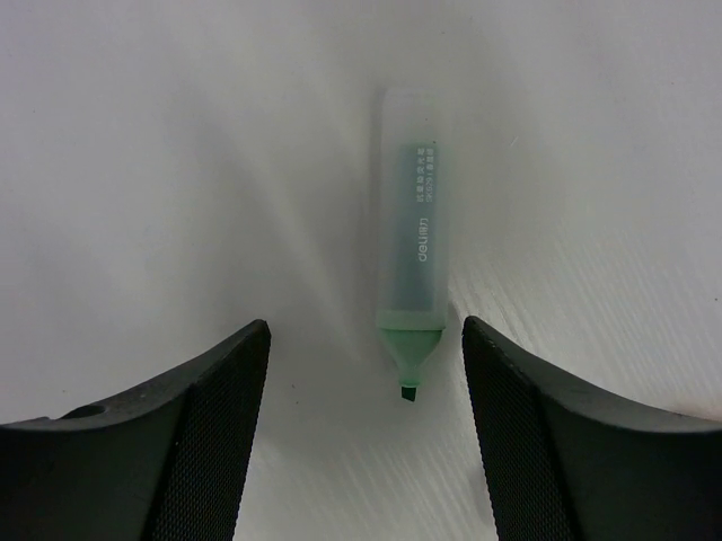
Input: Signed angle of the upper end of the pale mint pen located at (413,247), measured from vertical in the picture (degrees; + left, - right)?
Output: 0
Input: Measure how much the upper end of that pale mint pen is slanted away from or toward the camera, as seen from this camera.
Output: Away from the camera by 4 degrees.
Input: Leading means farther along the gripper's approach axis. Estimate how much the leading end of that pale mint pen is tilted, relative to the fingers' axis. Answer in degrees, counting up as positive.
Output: 39
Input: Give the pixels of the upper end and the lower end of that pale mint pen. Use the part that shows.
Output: (414,88) and (413,400)
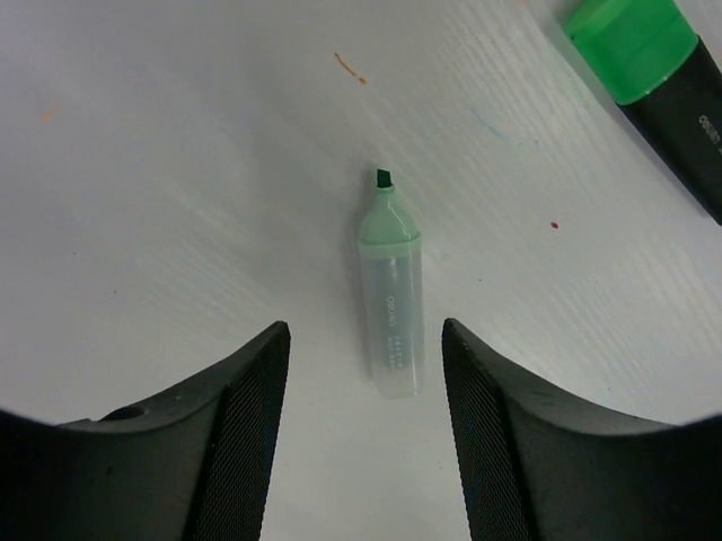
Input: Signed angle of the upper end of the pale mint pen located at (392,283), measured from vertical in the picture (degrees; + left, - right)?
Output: 5
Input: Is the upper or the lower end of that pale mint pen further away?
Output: The lower end.
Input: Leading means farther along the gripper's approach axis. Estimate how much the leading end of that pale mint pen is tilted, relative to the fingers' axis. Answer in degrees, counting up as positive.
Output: 69
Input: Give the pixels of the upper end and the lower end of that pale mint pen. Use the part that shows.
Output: (382,170) and (402,397)
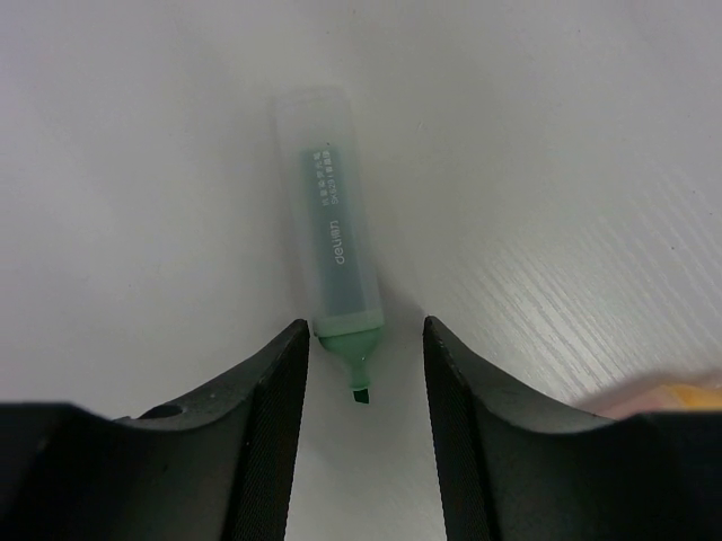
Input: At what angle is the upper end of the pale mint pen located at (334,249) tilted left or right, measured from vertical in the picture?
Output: Left by 11 degrees.
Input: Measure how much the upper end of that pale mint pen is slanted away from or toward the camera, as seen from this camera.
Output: Away from the camera by 6 degrees.
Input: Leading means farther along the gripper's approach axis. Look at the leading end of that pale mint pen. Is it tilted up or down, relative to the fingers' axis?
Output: Up.
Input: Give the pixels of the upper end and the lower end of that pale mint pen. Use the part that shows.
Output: (304,89) and (363,403)
